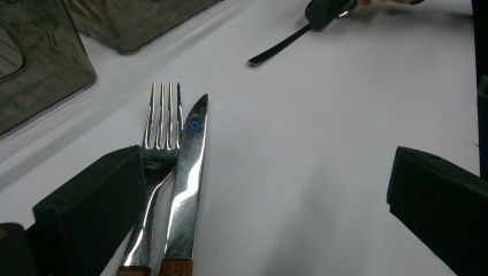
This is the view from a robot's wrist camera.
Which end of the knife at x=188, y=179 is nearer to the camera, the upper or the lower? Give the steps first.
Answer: Ends: upper x=200, y=93; lower x=174, y=275
Axis, lower to upper (right, down, forward): x=0.00, y=-0.79, z=0.61
Result: the lower end
